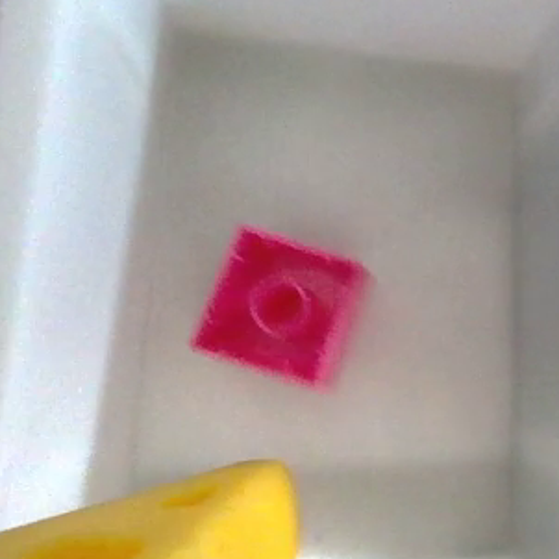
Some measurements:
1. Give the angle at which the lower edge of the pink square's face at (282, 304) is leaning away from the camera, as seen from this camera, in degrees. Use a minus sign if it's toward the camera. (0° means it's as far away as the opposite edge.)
-4
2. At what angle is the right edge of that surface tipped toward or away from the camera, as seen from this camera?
2° toward the camera
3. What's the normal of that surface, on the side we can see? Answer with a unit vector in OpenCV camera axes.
(-0.05, -0.10, -0.99)
